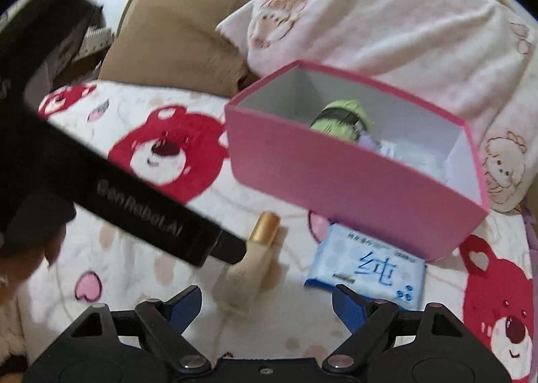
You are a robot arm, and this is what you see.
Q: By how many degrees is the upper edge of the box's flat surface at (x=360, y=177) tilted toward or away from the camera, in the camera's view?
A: 38° toward the camera.
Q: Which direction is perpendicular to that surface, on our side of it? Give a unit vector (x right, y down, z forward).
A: [-0.47, 0.65, -0.60]
